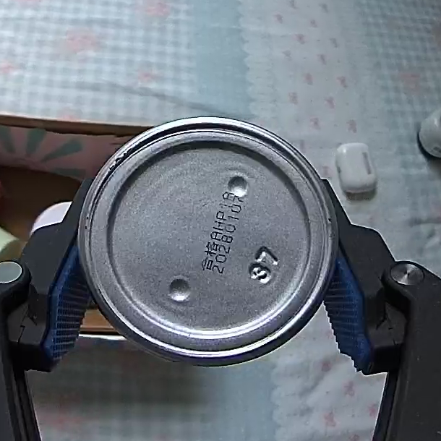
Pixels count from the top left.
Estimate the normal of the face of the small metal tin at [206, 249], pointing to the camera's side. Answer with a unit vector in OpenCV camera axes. x=0.09, y=-0.16, z=-0.98
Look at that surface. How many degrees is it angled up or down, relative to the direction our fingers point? 43 deg up
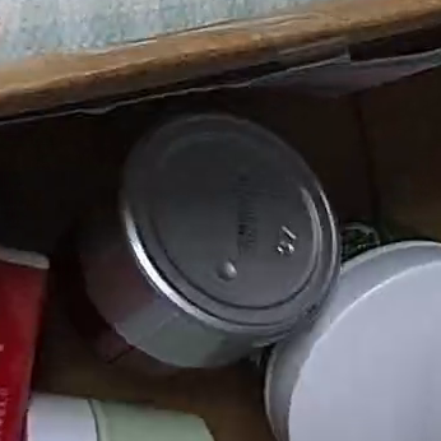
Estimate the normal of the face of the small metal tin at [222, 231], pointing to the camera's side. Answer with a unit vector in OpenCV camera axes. x=0.30, y=-0.08, z=-0.95
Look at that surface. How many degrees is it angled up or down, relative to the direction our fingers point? 37 deg up
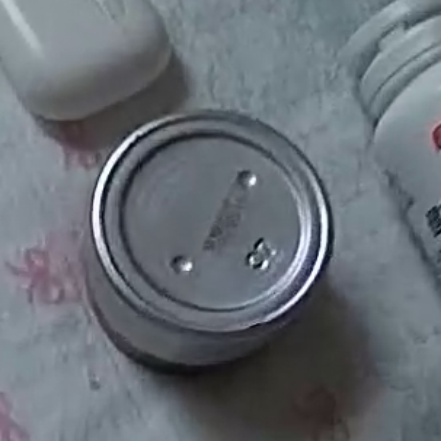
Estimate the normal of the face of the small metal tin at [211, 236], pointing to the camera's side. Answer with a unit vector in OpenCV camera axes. x=0.19, y=-0.35, z=-0.92
